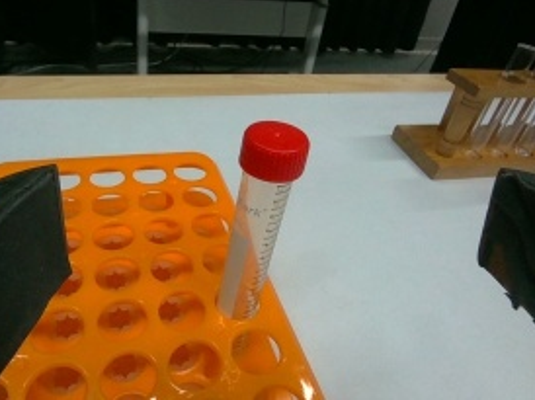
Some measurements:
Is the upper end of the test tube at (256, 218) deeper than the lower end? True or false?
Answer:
False.
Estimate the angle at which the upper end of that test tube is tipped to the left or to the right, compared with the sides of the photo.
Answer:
13 deg right.
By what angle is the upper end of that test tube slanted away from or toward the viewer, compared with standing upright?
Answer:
3 deg away.
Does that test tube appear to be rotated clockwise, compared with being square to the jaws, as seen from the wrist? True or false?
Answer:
True.
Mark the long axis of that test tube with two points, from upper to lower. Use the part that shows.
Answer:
(279, 122) and (233, 318)
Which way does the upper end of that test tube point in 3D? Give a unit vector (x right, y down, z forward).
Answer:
[0.19, -0.80, -0.57]
